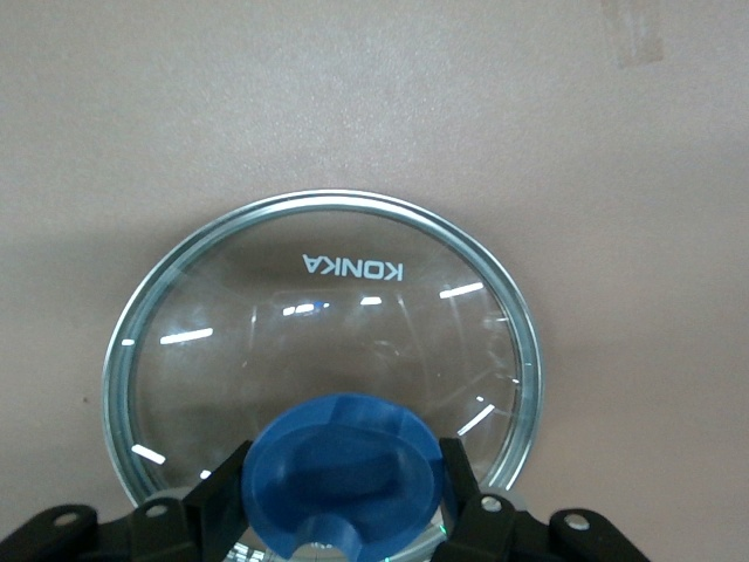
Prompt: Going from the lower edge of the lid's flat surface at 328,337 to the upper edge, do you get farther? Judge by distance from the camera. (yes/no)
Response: No.

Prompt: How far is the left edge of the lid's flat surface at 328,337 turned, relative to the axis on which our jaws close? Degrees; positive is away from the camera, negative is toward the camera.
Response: -6

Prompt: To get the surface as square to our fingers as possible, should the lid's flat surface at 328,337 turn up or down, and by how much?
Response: Turn it up by 7 degrees.

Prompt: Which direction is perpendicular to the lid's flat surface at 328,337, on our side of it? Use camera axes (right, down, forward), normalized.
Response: (0.09, 0.20, -0.98)

